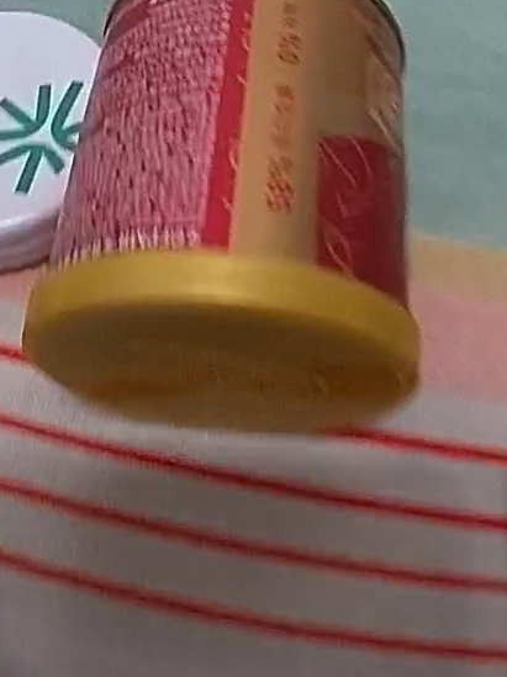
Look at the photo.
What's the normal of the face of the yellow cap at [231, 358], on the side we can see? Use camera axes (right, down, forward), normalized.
x=-0.08, y=0.91, z=-0.40

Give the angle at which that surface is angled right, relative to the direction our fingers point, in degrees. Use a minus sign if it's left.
-7

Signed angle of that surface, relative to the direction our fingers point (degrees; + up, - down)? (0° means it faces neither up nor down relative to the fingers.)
-43

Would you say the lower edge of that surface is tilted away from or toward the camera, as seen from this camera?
away

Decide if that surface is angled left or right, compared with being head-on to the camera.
left

